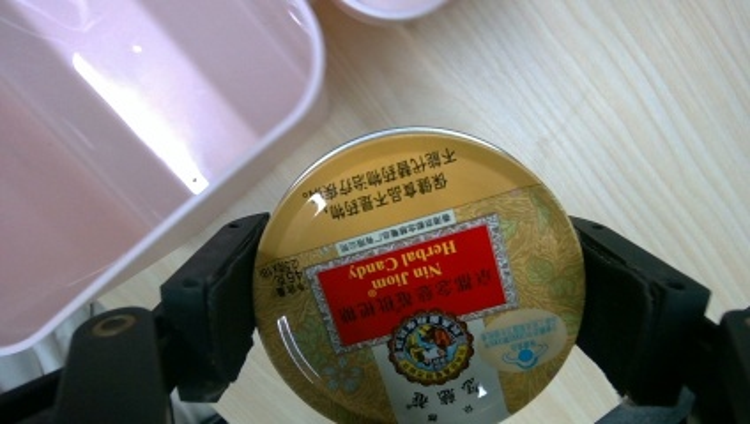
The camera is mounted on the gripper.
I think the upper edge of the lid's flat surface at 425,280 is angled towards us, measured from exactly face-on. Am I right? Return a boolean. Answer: true
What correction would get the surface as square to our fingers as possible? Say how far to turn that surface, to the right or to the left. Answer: turn it 1° right
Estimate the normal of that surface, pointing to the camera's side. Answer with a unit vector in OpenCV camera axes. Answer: [0.00, 0.20, -0.98]
